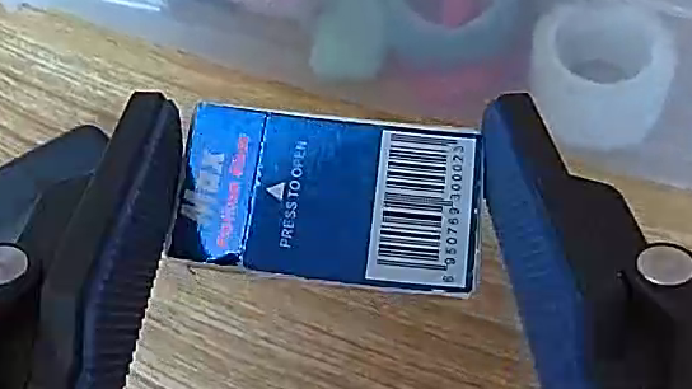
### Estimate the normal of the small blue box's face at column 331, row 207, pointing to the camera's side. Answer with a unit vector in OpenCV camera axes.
[0.01, -0.25, -0.97]

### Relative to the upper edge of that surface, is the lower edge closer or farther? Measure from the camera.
Closer.

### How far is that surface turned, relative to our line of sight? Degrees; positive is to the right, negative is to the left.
0

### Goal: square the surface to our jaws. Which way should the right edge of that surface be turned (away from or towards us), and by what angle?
Turn it 1 degree away from us.

